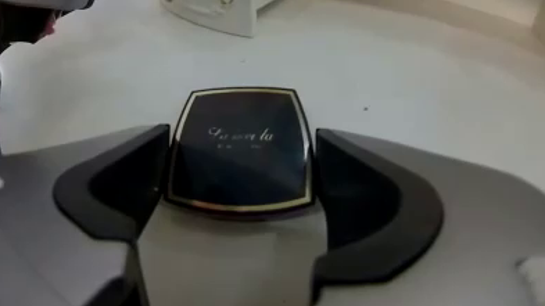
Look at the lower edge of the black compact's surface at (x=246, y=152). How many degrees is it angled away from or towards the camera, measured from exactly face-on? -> 22 degrees towards
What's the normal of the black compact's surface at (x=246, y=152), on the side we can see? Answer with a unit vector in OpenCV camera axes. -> (0.03, -0.38, -0.92)
